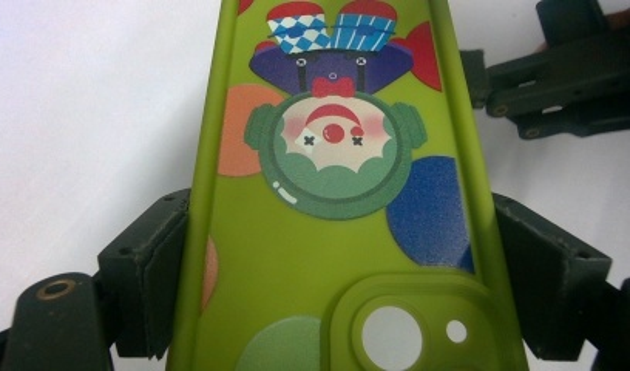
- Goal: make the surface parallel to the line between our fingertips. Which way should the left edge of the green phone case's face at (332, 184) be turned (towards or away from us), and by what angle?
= Turn it 3 degrees towards us
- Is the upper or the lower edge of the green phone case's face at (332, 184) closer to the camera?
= The lower edge
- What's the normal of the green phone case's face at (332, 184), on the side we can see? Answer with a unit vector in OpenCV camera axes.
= [-0.02, -0.36, -0.93]
